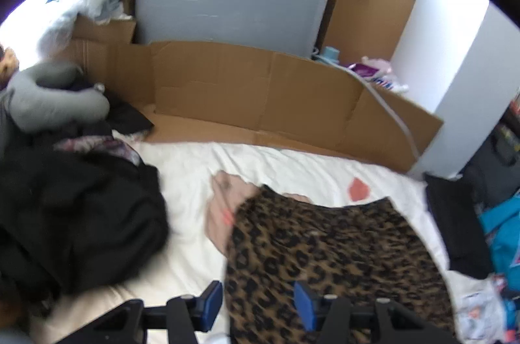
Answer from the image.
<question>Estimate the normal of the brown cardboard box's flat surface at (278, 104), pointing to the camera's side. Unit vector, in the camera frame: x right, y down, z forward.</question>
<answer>[-0.18, 0.62, -0.77]</answer>
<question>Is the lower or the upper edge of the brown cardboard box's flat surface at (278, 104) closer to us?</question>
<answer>the upper edge</answer>
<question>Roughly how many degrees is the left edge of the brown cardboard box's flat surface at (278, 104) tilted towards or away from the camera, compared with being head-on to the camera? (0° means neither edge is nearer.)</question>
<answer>7 degrees away from the camera</answer>
